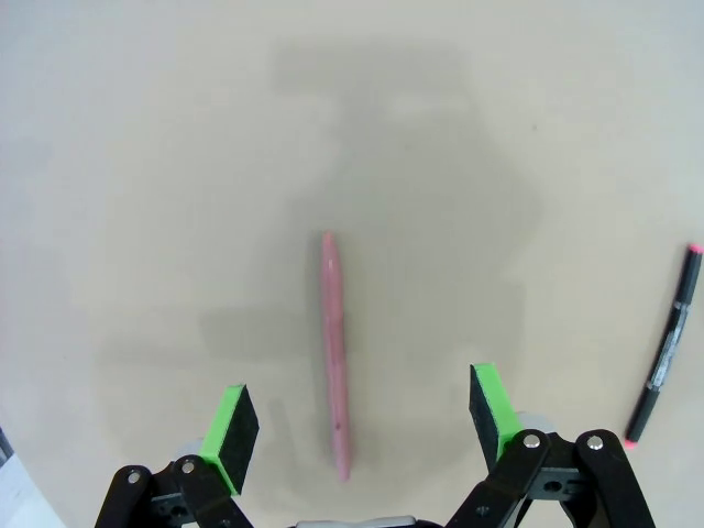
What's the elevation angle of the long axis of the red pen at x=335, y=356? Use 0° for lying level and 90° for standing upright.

1 degree

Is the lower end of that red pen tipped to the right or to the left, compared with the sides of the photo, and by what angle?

3 degrees right

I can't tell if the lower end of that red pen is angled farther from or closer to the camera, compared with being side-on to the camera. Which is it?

farther

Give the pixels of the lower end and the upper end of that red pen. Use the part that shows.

x=343, y=480 and x=328, y=232

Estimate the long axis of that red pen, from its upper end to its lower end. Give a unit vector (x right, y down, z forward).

(0.03, 0.96, 0.27)

